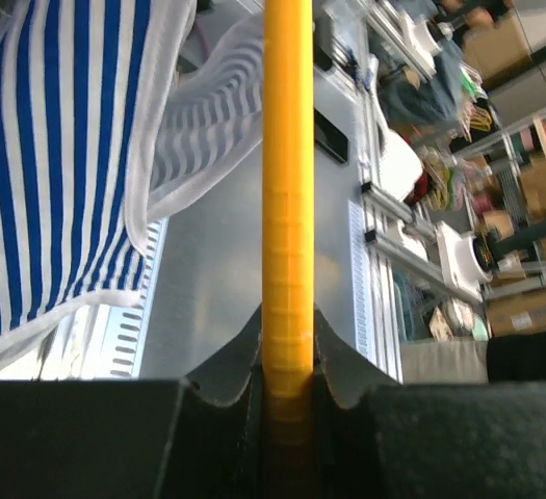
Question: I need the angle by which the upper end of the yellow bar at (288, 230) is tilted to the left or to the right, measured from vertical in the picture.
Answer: 0 deg

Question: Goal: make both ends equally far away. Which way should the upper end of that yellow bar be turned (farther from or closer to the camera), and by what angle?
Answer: turn it closer to the camera by 6 deg

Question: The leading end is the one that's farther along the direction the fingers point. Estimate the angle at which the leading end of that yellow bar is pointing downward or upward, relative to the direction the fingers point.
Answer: upward by 39 deg

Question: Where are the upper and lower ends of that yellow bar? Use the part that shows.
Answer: (288, 0) and (288, 448)

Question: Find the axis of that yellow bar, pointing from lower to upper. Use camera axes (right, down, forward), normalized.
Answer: [0.00, -1.00, 0.03]

